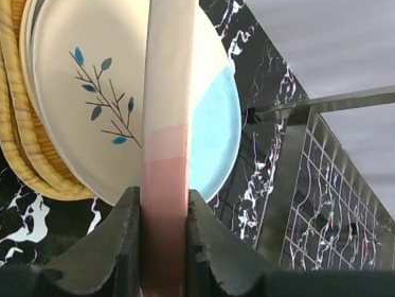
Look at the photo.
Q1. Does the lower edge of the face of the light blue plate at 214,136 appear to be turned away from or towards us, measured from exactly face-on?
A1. Towards us.

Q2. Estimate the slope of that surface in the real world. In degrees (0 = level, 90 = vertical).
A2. 4°.

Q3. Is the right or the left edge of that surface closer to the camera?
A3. The left edge.

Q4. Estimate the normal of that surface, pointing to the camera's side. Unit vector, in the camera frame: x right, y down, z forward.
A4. x=0.75, y=-0.17, z=-0.64

